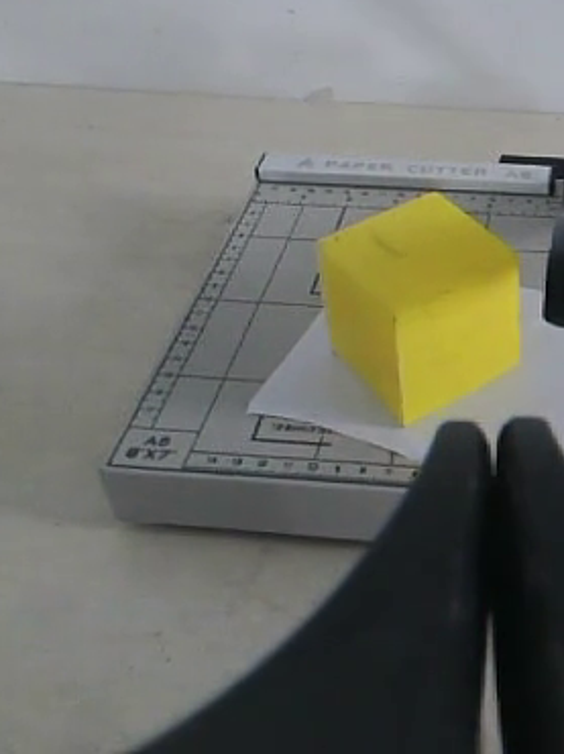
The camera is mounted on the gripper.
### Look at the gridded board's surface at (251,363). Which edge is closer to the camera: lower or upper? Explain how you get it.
Normal (right, down, forward): [-0.15, -0.71, -0.68]
Result: The lower edge.

